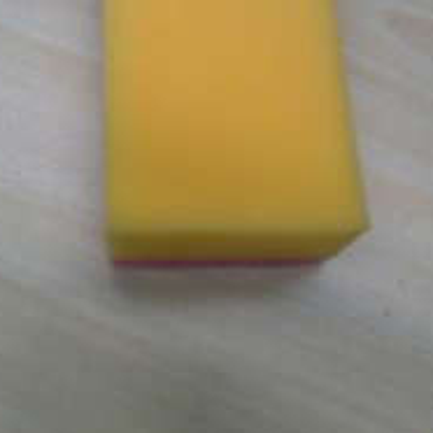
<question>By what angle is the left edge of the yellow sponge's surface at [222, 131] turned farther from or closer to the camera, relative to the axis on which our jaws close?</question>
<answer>3° closer.</answer>
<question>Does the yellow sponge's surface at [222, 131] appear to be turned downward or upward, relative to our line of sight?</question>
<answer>Up.</answer>
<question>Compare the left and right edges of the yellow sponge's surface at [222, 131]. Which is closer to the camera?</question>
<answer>Left.</answer>
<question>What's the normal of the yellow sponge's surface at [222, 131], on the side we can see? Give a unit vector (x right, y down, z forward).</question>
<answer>[0.16, -0.36, -0.92]</answer>
